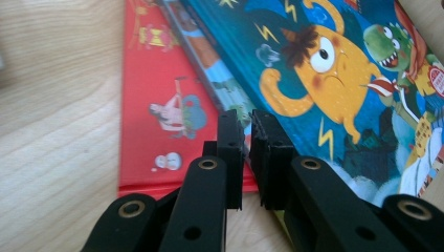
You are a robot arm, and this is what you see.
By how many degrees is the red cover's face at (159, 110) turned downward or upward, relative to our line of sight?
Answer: Upward by 19 degrees
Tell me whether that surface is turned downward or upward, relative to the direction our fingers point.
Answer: Upward
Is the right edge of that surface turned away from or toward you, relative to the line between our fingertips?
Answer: Away from me
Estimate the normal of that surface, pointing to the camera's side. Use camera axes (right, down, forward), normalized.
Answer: [0.34, -0.27, -0.90]
